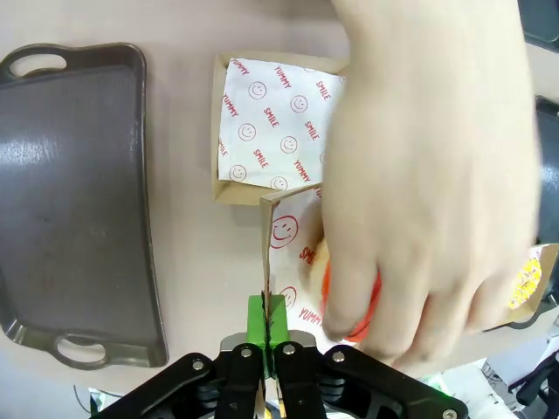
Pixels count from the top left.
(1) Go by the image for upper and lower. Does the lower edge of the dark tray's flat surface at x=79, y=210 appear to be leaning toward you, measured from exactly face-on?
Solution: Nope.
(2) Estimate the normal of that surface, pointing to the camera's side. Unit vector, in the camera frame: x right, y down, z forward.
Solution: [0.12, 0.30, -0.95]
